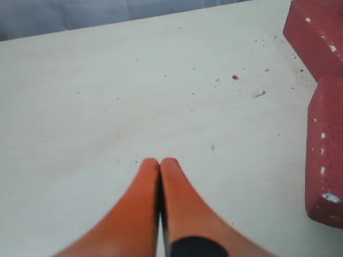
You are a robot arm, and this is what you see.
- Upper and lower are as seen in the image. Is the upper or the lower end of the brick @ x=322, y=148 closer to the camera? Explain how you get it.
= Ends: upper x=323, y=75; lower x=322, y=224
Axis, lower to upper (right, down, forward): (0.29, -0.82, 0.49)
Result: Lower.
